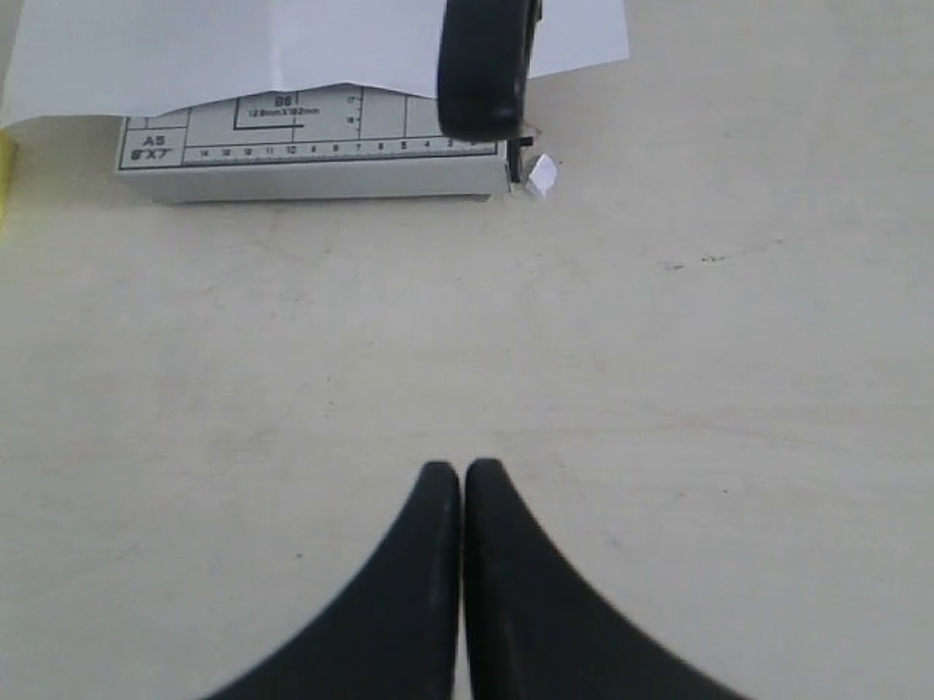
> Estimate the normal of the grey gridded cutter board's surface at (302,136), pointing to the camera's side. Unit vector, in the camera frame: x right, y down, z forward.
[-0.14, -0.23, -0.96]
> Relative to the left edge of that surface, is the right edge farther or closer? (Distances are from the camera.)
closer
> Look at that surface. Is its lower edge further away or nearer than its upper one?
nearer
